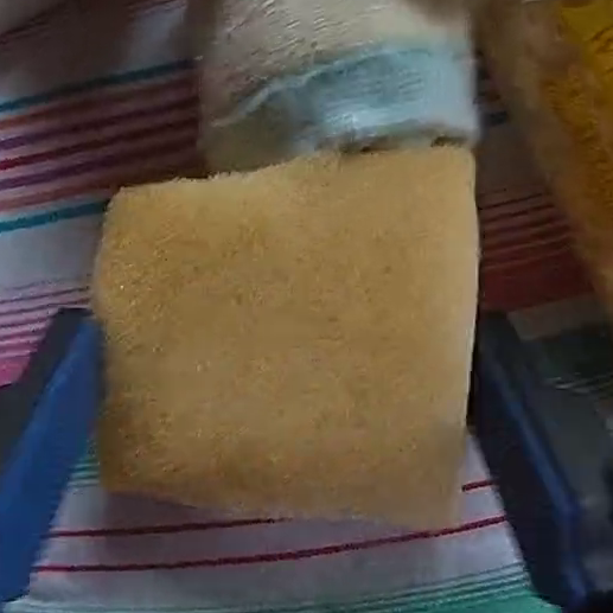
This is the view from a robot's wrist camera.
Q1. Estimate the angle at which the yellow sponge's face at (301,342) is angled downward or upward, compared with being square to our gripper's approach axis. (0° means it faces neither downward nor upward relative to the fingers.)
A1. 33 degrees upward

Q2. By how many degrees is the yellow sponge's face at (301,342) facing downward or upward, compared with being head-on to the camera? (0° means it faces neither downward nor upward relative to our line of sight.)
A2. 2 degrees upward

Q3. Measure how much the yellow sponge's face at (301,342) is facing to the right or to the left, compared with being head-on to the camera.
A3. 15 degrees to the left

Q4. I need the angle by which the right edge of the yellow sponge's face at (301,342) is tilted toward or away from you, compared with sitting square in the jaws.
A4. 17 degrees toward me

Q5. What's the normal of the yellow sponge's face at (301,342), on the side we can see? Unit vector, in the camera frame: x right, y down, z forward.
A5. x=-0.25, y=-0.07, z=-0.97

